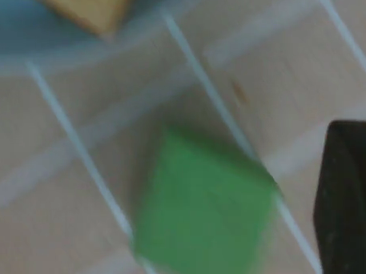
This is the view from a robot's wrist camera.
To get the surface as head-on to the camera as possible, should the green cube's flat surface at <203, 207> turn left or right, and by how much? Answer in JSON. {"turn": "left", "degrees": 5}
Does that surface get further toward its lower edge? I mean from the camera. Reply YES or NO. YES
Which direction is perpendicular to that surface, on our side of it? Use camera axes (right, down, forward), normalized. [0.06, 0.19, -0.98]
